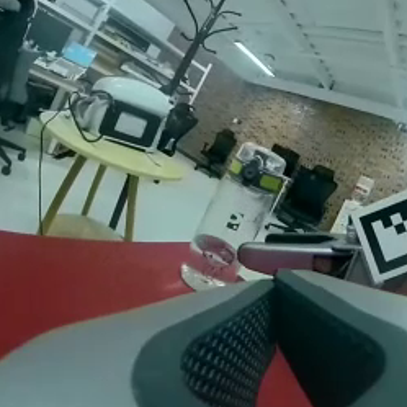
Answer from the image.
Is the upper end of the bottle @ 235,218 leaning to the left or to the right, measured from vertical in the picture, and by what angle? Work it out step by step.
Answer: Ends: upper 272,151; lower 195,289
Result: 29 degrees to the right
